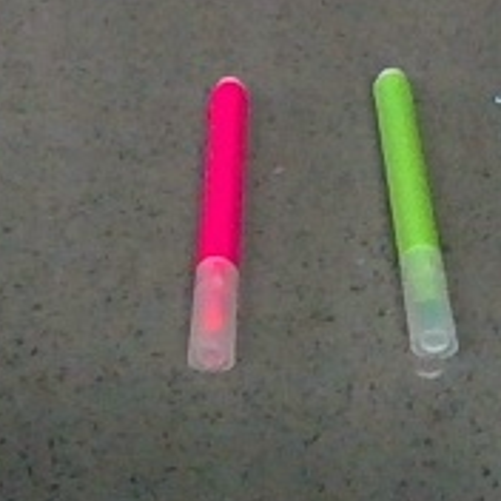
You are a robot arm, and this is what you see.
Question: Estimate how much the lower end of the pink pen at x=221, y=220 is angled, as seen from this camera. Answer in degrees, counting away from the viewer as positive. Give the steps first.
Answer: Ends: lower x=210, y=372; upper x=232, y=78
Axis, upper to lower (right, down, forward): [-0.05, 0.78, -0.63]
Result: -41

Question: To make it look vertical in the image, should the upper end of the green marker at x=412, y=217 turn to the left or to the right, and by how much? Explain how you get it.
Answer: Ends: upper x=388, y=69; lower x=439, y=376
Result: Turn it 9 deg right.

